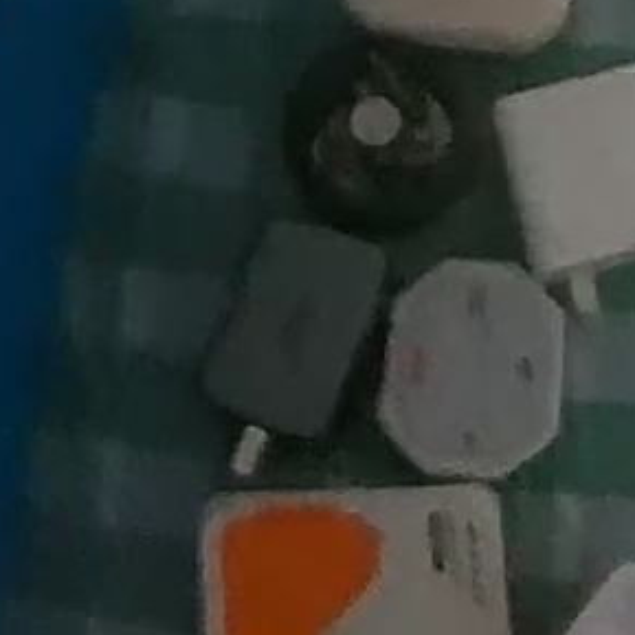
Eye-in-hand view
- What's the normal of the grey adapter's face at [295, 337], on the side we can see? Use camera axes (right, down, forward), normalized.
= x=-0.14, y=-0.17, z=-0.98
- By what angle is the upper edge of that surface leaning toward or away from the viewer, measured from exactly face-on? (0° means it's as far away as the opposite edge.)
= Away by 9 degrees.
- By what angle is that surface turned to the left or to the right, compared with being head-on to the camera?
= Left by 9 degrees.
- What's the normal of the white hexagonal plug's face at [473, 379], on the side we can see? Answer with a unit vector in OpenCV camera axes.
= x=-0.12, y=-0.14, z=-0.98
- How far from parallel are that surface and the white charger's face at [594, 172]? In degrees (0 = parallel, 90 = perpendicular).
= 2 degrees.
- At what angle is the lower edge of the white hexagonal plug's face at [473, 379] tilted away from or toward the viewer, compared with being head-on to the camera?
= Toward by 5 degrees.
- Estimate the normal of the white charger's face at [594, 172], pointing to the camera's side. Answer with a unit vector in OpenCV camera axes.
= x=-0.12, y=-0.16, z=-0.98
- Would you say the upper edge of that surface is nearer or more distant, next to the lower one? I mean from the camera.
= More distant.
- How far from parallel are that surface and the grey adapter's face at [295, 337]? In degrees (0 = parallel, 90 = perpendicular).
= 1 degree.
